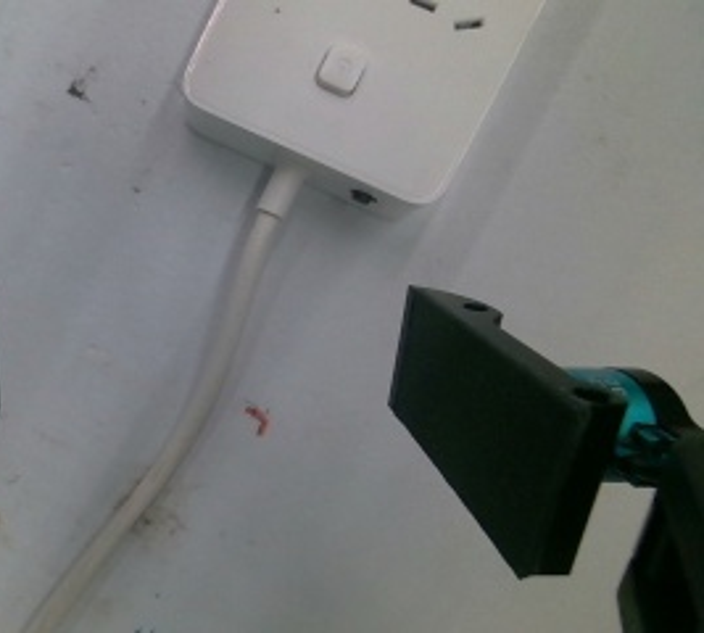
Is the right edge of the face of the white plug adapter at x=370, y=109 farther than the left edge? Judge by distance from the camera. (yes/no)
Yes
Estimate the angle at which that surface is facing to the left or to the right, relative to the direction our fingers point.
Left by 8 deg
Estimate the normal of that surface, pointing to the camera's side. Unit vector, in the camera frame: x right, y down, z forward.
x=0.21, y=0.03, z=-0.98
